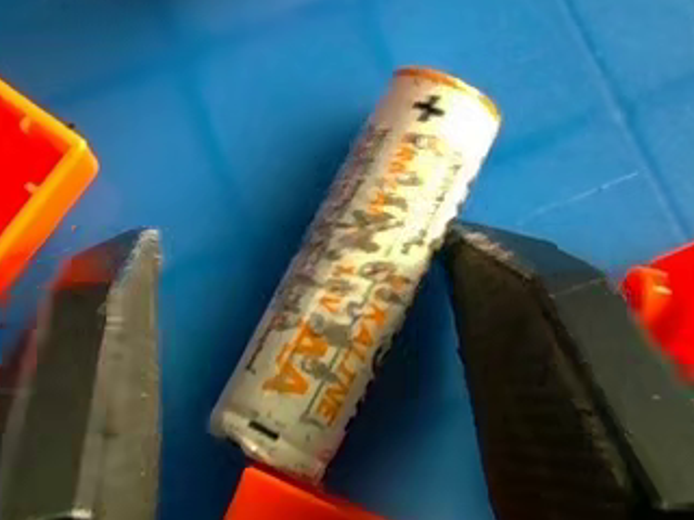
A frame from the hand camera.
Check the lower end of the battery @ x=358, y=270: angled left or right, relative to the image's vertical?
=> left
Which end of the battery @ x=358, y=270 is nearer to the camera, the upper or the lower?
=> the lower end
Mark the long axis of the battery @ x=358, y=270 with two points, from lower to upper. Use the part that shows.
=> x=262, y=463 and x=452, y=76
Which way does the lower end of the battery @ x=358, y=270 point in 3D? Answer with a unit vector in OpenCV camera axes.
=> (-0.43, 0.88, -0.20)
